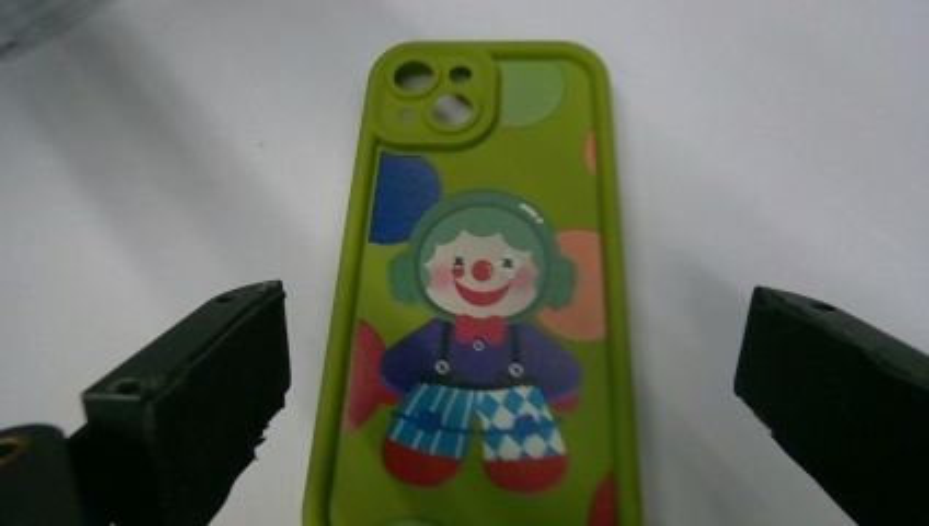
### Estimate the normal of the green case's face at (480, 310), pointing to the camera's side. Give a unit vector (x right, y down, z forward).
(-0.06, -0.37, -0.93)

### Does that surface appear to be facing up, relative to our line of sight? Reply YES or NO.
YES

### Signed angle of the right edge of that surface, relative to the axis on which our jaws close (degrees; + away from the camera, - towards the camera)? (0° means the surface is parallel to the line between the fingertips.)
-4

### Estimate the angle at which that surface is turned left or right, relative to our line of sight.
2 degrees left

